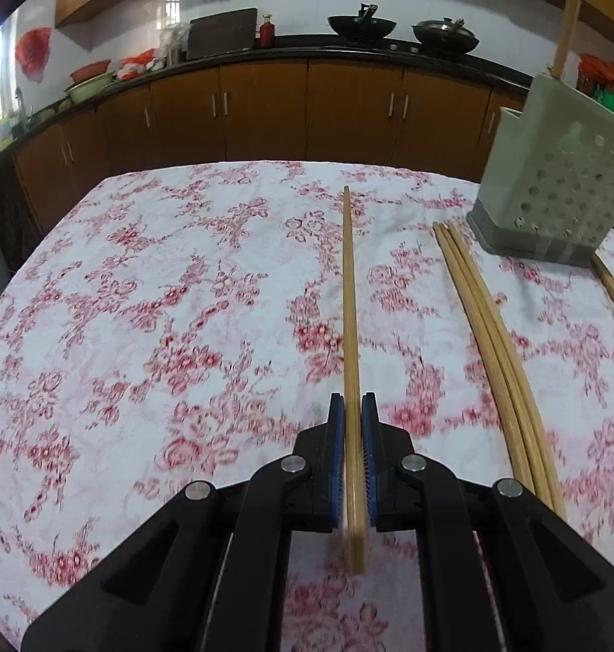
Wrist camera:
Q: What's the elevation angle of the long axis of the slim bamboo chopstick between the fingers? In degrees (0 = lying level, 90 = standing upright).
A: 3°
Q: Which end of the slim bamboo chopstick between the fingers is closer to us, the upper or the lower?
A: Lower
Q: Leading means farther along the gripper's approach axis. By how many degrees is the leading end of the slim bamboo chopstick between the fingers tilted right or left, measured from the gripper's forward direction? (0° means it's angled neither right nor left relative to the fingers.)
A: Left by 2°
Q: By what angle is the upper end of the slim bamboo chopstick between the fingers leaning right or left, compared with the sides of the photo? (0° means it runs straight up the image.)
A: Left by 2°
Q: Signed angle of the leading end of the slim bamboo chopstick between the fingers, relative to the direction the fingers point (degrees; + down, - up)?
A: -33
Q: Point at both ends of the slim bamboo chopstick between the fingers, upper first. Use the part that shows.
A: <345, 186> and <358, 574>
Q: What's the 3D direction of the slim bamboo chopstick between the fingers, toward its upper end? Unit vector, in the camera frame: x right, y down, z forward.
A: x=0.07, y=-0.75, z=0.66
